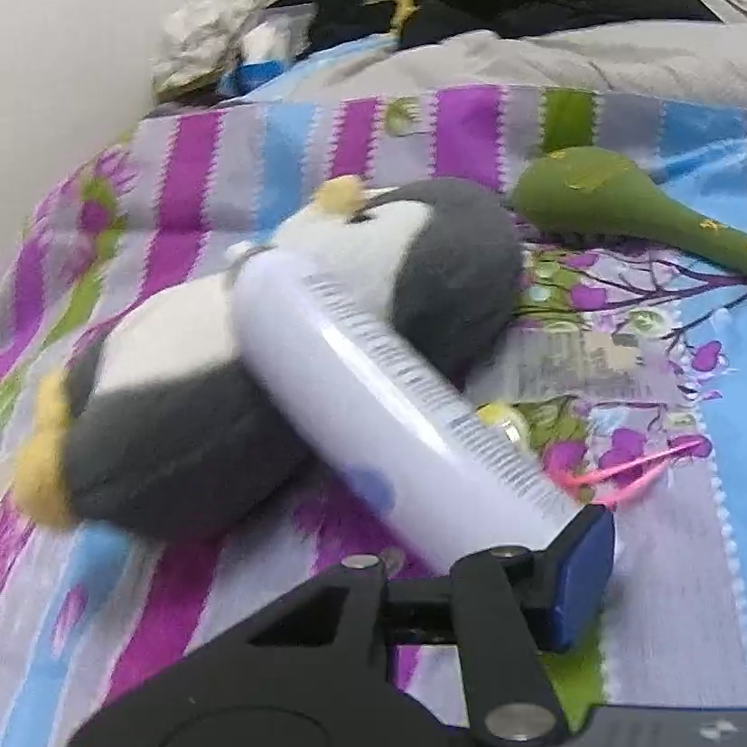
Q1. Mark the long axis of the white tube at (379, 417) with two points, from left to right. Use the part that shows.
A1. (232, 262) and (540, 559)

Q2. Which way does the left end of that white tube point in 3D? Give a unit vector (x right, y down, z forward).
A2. (-0.66, -0.60, 0.44)

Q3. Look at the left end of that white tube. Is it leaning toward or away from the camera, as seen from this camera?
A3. Away from the camera.

